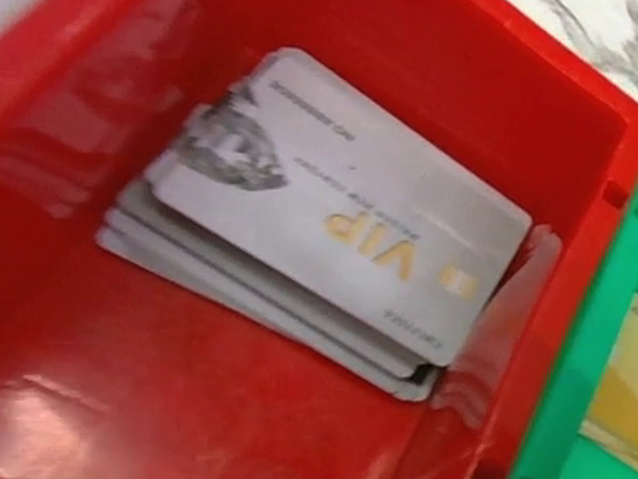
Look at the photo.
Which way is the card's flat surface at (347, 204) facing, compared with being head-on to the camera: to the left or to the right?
Right.
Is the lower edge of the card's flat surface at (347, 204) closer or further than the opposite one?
Closer.
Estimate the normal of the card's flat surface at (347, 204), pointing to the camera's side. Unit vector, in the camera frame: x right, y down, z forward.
(0.20, -0.38, -0.90)
